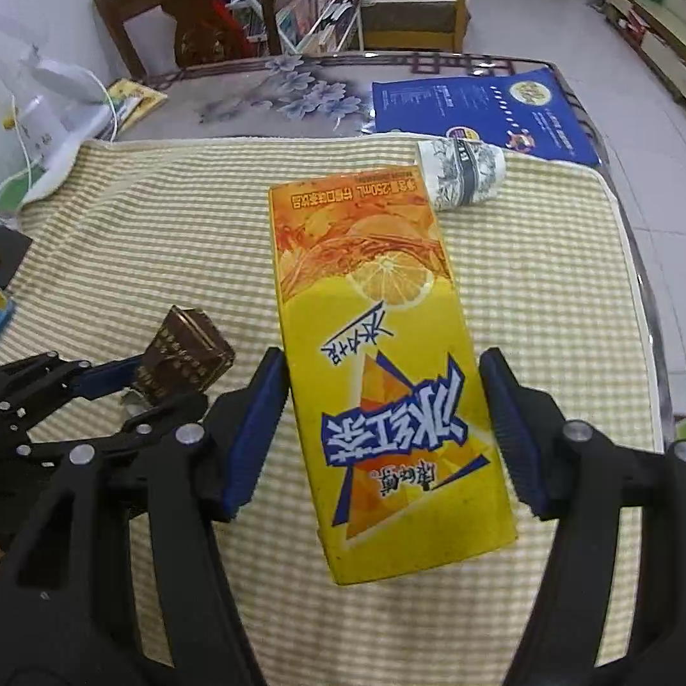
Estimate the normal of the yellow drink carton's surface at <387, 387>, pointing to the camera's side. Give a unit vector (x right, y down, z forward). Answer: (-0.09, -0.31, -0.95)
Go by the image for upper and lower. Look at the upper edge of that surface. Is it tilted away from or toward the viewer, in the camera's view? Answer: Away
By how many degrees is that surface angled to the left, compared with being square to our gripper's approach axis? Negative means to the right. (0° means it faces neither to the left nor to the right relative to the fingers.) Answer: 0
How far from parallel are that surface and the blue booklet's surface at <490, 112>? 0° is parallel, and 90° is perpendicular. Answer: 5°
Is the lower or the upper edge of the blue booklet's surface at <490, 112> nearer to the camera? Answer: Lower
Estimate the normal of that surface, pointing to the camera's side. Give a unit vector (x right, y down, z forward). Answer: (-0.15, -0.37, -0.92)
